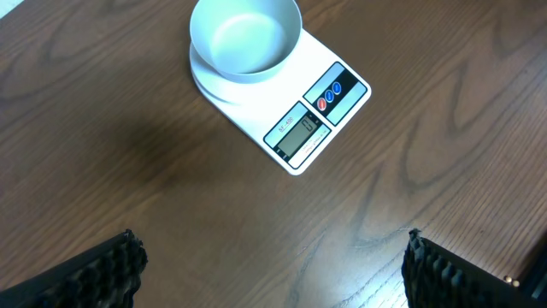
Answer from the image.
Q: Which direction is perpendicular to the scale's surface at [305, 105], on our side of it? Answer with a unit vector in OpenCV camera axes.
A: [0.07, -0.14, -0.99]
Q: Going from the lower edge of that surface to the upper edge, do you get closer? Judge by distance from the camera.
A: no
